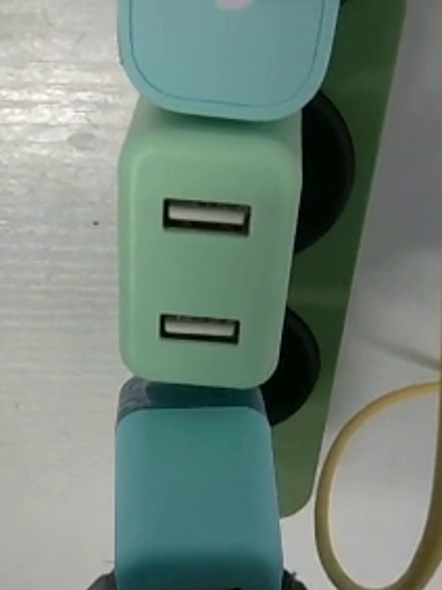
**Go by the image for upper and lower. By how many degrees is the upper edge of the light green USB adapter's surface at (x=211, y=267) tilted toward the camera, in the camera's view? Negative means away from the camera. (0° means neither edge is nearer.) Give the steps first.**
Normal (right, down, forward): (-0.04, 0.44, -0.90)
Result: 25

